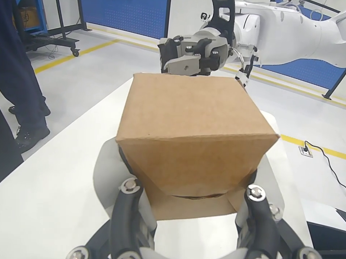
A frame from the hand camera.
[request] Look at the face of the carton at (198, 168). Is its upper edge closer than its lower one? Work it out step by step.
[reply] Normal (right, down, forward): [0.01, 0.57, -0.82]
Result: yes
